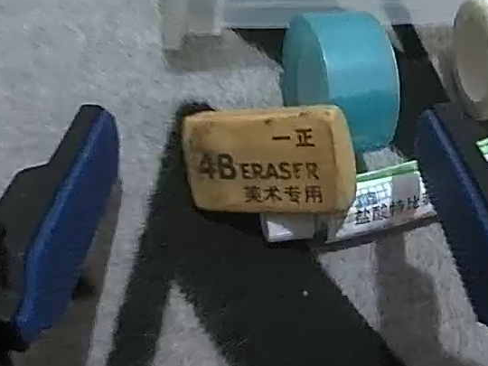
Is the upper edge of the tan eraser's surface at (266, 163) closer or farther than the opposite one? closer
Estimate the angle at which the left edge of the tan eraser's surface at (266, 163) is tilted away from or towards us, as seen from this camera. 27 deg away
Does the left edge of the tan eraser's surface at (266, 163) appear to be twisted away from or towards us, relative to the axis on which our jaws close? away
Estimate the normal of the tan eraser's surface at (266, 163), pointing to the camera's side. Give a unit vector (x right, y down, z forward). [-0.48, 0.29, -0.83]
